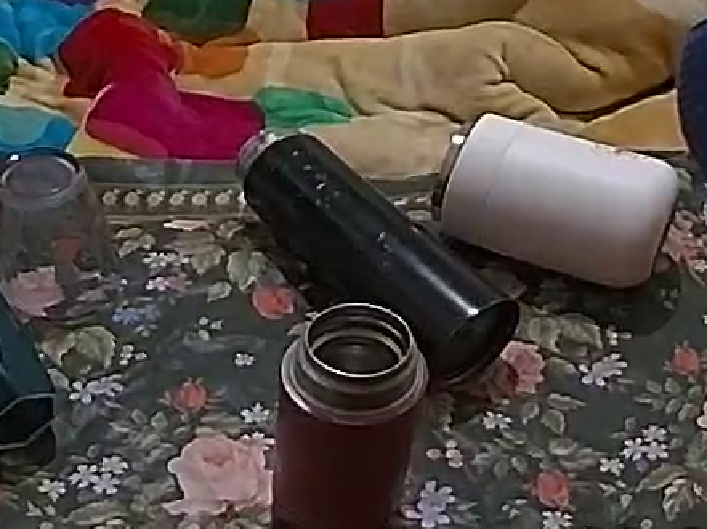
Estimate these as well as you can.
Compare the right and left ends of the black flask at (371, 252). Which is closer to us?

Right

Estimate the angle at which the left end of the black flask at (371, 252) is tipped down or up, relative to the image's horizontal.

Up by 37°

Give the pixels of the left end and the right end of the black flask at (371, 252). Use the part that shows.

(243, 152) and (503, 347)

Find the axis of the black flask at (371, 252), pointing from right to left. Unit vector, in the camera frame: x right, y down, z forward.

x=-0.63, y=-0.52, z=0.57

